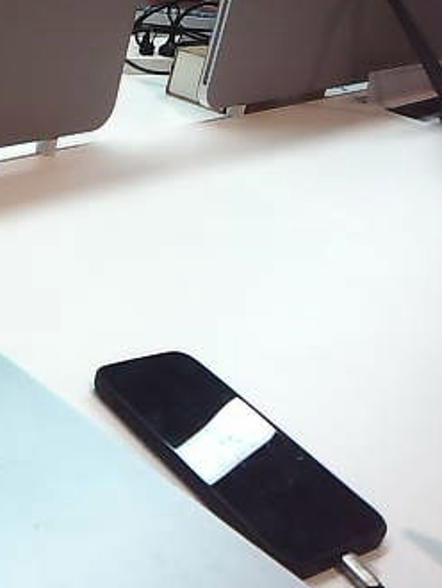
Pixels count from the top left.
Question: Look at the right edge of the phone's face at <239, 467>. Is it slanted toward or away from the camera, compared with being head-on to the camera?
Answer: Away

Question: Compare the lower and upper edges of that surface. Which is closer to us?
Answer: Lower

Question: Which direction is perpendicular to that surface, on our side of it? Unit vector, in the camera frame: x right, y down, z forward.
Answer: x=0.25, y=-0.86, z=-0.45

